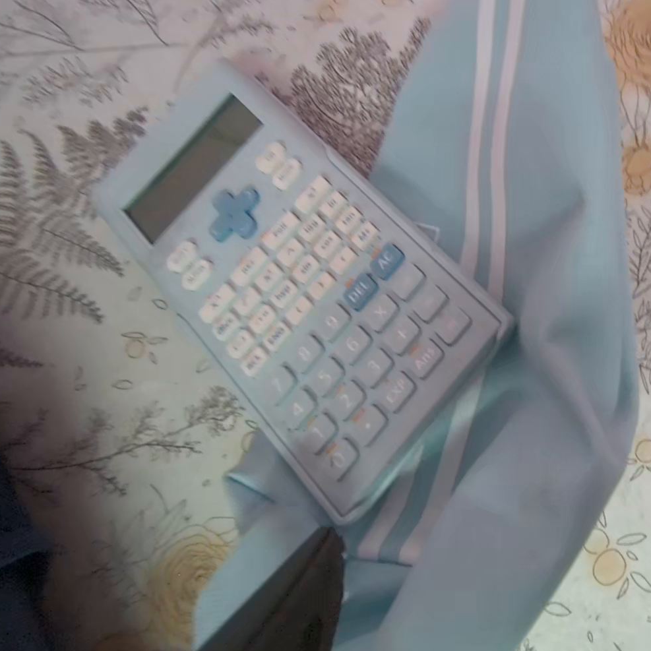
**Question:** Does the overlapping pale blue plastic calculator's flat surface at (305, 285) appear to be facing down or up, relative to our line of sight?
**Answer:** Up.

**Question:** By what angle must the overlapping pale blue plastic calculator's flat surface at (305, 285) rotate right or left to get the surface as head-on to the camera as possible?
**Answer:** Turn it 34 deg right.

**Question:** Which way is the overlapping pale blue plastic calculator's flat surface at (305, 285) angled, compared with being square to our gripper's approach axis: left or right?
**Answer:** Left.

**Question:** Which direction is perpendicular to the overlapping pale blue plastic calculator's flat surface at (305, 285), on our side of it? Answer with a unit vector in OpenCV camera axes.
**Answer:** x=-0.51, y=-0.17, z=-0.84

